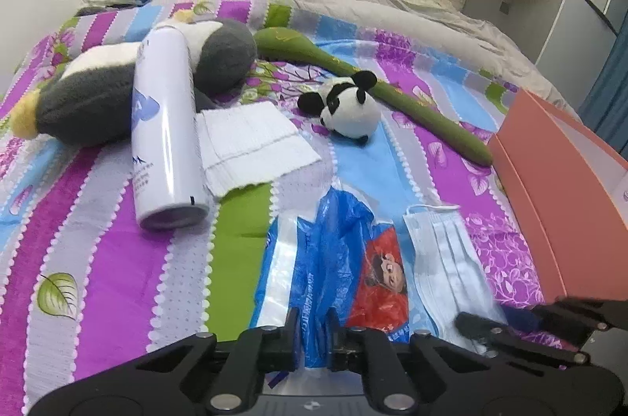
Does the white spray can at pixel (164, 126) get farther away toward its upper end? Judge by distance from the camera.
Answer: yep
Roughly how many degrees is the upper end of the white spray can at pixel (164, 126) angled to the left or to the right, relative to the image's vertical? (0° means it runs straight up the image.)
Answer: 3° left
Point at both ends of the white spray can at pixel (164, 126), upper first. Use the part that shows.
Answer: (164, 26) and (176, 228)
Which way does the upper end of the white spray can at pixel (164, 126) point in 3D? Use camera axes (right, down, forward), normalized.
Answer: x=-0.28, y=-0.93, z=0.25
